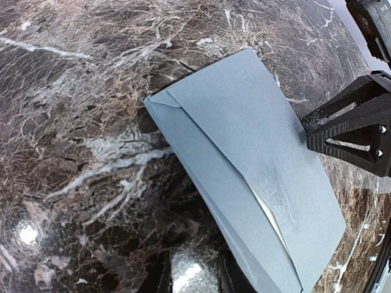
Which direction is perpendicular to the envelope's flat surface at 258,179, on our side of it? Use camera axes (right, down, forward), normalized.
[0.40, -0.18, -0.90]
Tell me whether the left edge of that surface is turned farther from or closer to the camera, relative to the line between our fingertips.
closer
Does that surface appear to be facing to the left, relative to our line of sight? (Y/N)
N
